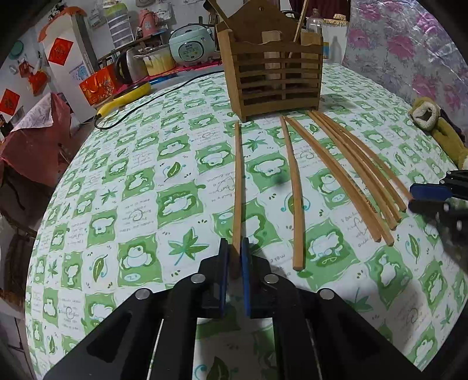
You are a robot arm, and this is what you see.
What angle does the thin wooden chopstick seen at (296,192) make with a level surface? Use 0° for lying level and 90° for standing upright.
0 degrees
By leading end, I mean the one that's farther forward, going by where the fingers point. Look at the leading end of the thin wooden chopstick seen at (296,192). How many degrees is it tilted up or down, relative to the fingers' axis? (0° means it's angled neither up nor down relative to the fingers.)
up by 37 degrees
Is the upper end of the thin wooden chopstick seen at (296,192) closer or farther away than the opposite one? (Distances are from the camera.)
farther away
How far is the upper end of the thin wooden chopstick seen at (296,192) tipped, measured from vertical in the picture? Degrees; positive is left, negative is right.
7
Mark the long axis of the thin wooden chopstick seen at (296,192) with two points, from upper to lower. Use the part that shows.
(283,115) and (301,270)
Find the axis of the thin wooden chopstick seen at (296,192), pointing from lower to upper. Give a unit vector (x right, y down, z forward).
(0.13, -0.76, 0.64)
